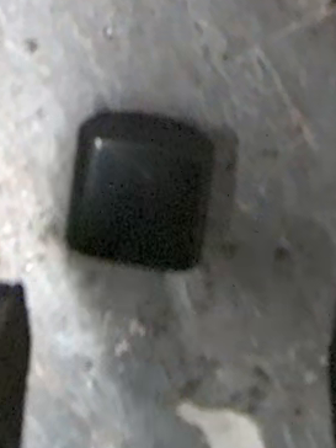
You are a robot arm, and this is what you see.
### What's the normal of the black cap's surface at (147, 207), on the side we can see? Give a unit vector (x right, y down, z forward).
x=-0.10, y=0.46, z=-0.88

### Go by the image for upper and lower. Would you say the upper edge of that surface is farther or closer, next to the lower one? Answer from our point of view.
Closer

